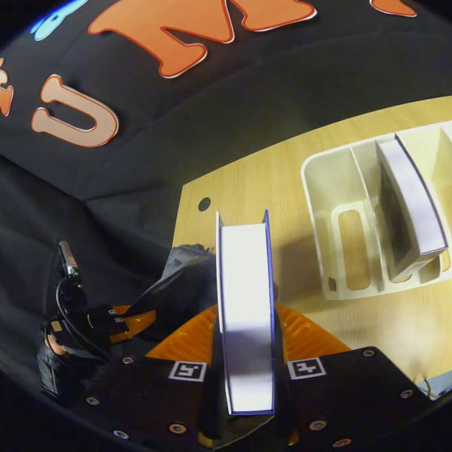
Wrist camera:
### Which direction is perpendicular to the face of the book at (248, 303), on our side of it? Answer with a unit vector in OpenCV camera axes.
(-0.08, -0.33, -0.94)

